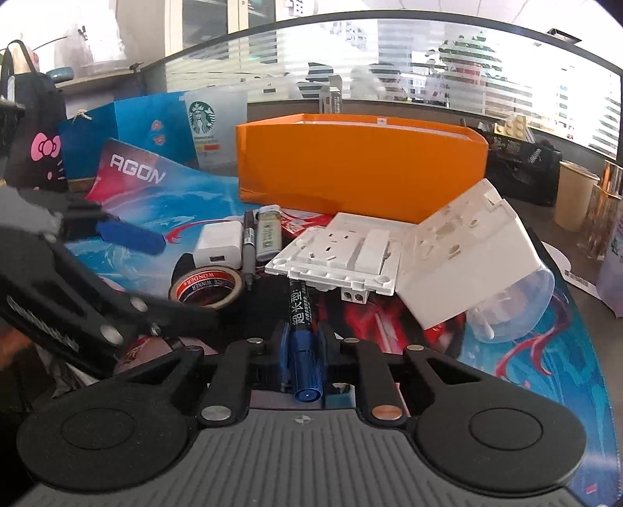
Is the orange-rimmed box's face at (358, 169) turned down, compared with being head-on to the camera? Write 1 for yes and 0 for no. 1
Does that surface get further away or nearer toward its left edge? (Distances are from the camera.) further away
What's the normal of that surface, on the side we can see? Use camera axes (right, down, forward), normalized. x=-0.41, y=0.45, z=-0.79
